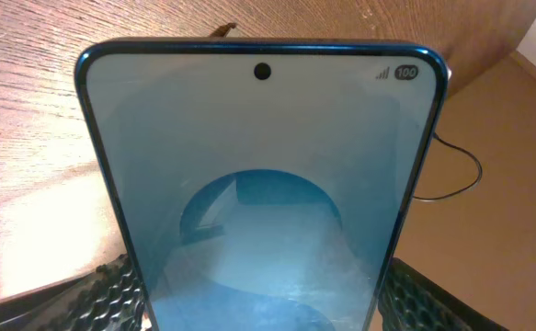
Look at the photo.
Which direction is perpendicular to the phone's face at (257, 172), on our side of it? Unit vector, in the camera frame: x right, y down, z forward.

x=0.01, y=0.49, z=-0.87

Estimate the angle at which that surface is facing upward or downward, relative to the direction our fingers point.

Down by 3°

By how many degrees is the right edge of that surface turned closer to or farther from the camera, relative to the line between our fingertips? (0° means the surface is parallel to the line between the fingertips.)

Farther by 1°

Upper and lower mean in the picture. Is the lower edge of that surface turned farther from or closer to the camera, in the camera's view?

Farther

